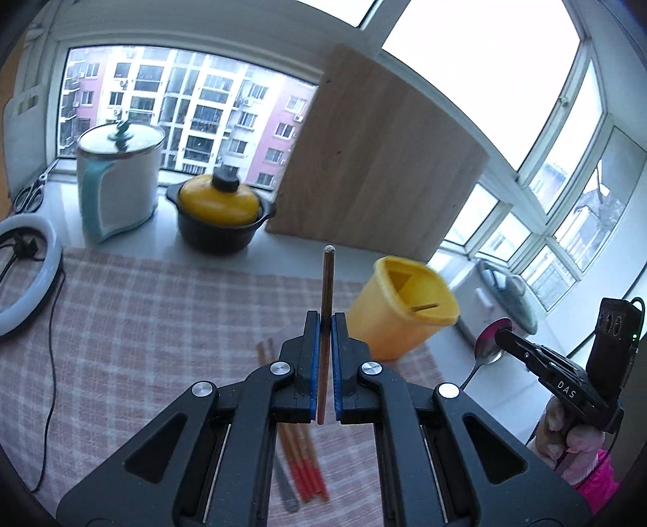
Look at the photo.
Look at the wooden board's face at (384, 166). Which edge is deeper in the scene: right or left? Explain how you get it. Normal (right, down, forward): x=0.32, y=0.61, z=-0.72
Result: Right.
